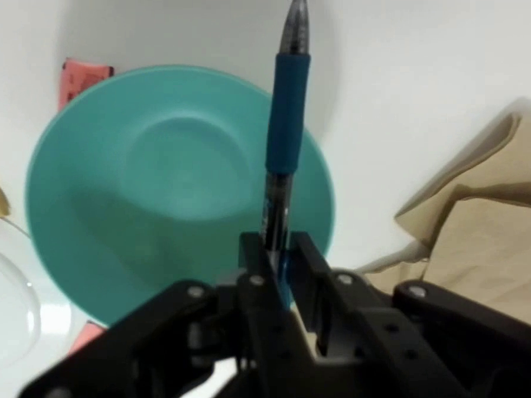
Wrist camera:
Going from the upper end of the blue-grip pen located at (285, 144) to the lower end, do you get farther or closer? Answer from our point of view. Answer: Farther.
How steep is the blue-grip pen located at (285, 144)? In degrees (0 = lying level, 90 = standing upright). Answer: 6 degrees.
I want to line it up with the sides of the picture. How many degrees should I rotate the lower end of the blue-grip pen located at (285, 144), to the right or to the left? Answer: Turn it to the right by 7 degrees.
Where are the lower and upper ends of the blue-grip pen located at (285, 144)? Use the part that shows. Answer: (269, 272) and (302, 0)
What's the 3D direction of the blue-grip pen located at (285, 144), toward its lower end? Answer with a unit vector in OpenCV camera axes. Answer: x=-0.10, y=0.96, z=0.28
